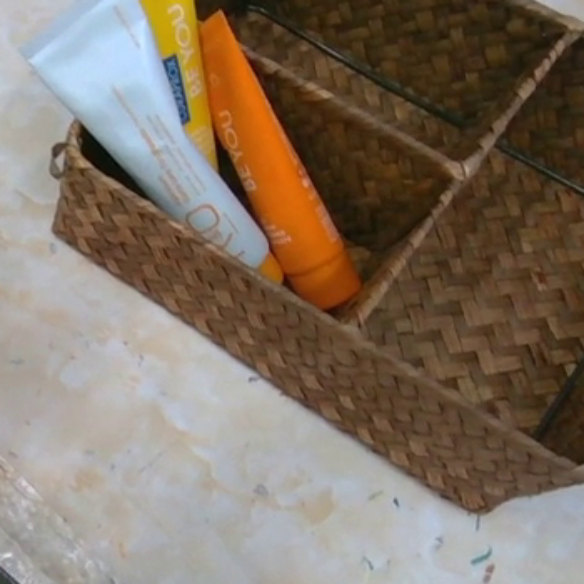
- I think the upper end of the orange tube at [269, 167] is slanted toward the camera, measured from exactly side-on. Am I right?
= yes
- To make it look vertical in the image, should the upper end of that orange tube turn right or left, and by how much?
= turn it 26 degrees right
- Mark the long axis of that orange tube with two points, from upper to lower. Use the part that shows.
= [199, 24] and [336, 306]
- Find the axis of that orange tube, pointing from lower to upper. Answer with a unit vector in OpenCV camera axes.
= (-0.41, -0.86, -0.29)
